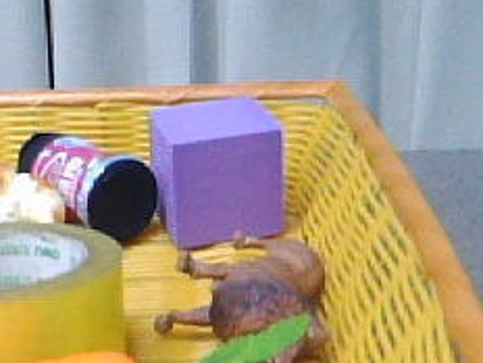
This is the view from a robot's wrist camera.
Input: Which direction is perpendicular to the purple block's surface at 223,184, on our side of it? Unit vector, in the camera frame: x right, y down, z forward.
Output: (0.26, 0.33, -0.91)
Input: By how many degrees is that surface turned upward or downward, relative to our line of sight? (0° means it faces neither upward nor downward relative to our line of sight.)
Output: Downward by 20°.
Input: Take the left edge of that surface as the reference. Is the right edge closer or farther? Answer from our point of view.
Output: Farther.
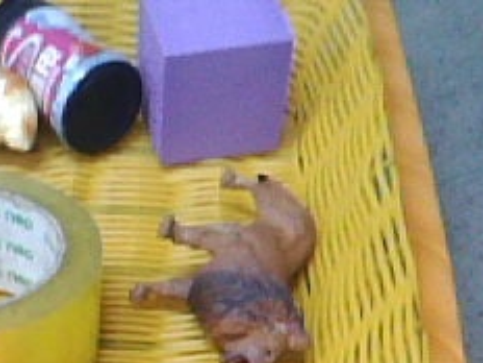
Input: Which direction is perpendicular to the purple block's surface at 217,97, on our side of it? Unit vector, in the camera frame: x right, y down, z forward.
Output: (0.24, 0.60, -0.76)
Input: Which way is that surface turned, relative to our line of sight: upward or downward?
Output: Downward.
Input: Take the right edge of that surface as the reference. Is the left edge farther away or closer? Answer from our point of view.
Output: Closer.
